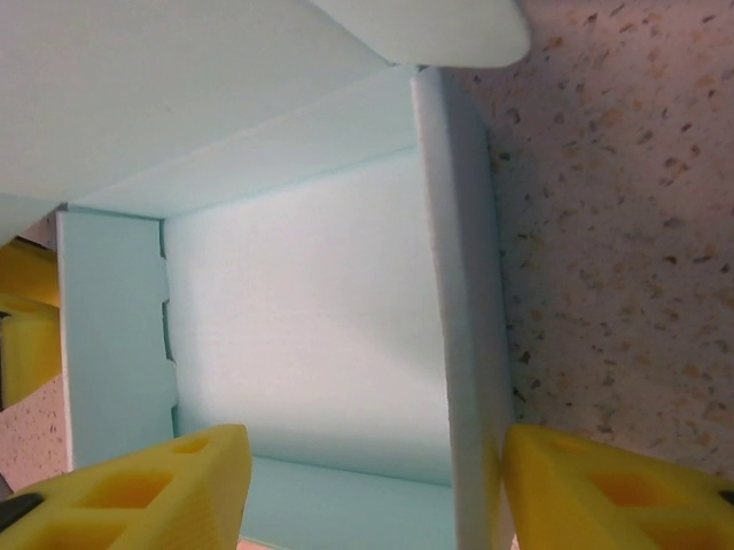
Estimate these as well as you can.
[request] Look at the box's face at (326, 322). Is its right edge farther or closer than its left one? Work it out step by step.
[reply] Normal (right, down, forward): [-0.52, 0.04, -0.85]
Result: closer
